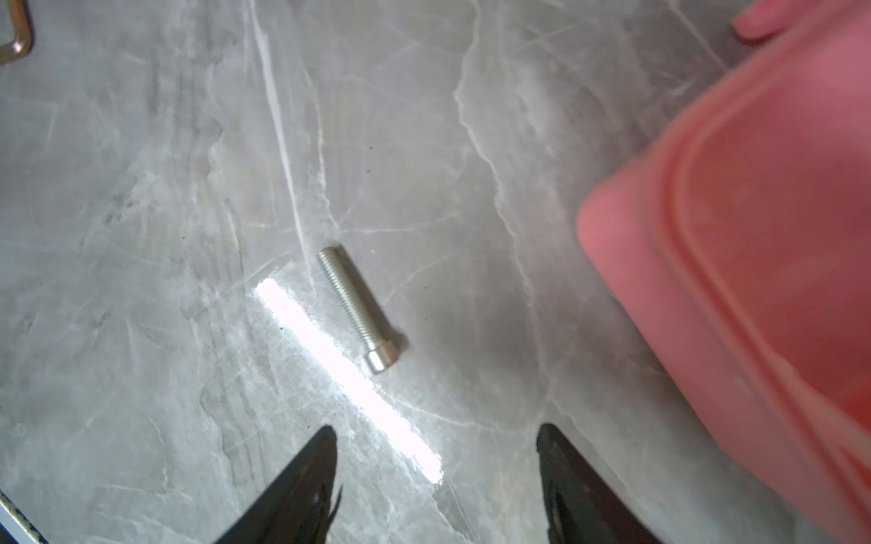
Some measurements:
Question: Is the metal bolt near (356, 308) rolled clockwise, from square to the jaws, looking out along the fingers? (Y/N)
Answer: N

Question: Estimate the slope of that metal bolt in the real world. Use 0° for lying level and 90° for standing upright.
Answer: 1°.

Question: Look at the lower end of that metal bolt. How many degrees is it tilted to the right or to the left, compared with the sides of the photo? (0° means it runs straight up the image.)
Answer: 29° to the right.

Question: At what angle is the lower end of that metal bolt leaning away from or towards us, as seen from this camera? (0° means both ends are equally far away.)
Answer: 2° towards us.

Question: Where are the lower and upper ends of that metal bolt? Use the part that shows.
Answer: (389, 367) and (323, 250)

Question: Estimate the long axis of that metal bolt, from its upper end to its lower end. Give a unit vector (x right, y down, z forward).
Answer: (0.52, 0.86, 0.00)

